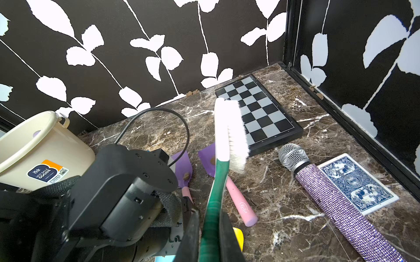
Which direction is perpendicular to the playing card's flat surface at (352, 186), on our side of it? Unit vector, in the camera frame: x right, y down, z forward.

x=-0.30, y=-0.63, z=-0.72

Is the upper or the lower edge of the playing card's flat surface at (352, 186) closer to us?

The lower edge.

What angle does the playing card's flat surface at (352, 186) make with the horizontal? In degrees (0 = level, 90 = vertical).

2 degrees.

